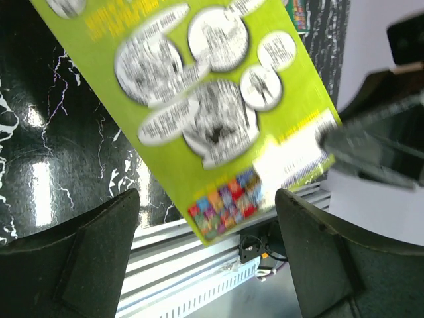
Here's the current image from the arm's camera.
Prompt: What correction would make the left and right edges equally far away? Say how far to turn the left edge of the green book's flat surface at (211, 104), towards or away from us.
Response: turn it away from us by 13 deg

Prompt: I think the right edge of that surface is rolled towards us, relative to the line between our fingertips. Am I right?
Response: no

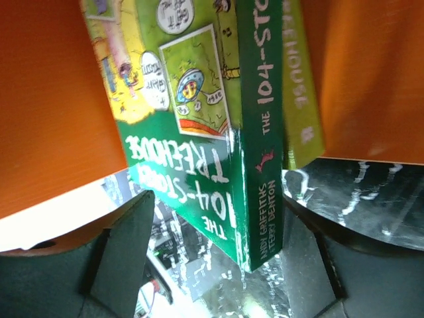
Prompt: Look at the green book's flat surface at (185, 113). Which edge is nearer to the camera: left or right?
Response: the right edge

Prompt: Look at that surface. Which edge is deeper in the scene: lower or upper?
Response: the lower edge

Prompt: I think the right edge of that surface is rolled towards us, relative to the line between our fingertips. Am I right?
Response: yes

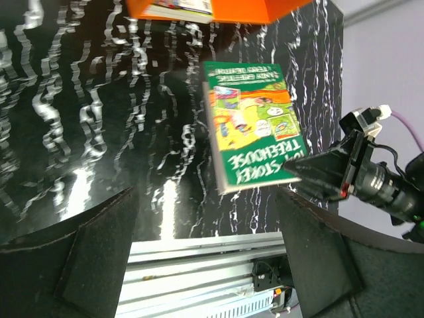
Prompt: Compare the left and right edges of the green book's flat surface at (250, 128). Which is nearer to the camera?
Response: the left edge

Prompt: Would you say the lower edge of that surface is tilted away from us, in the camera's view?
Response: no

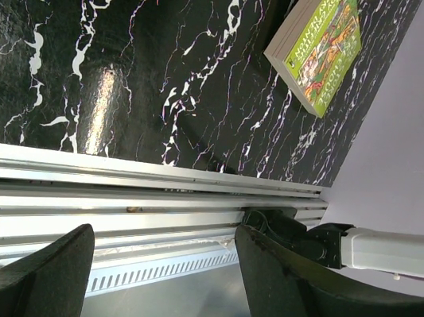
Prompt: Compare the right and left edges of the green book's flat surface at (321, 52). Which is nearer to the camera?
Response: the left edge

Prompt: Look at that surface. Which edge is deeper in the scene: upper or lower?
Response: the lower edge

